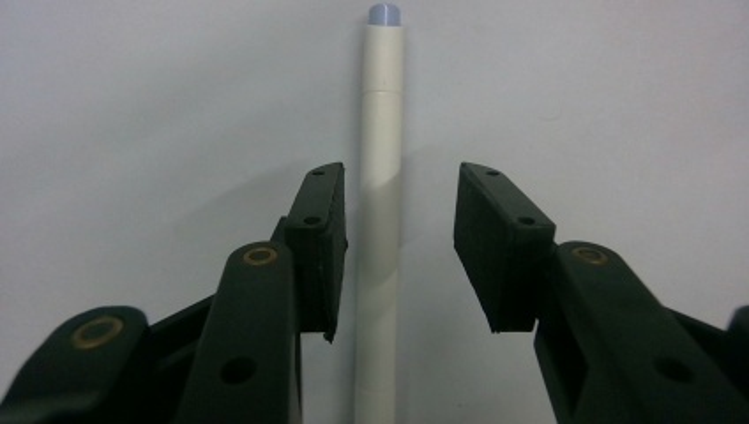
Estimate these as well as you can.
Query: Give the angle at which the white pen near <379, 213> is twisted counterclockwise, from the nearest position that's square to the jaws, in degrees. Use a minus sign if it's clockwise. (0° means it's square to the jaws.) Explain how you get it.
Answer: Ends: upper <384, 4>; lower <373, 423>
Axis, lower to upper (right, down, forward): x=0.02, y=-1.00, z=0.01
Fingers: x=0.00, y=-0.30, z=0.95
Result: -1
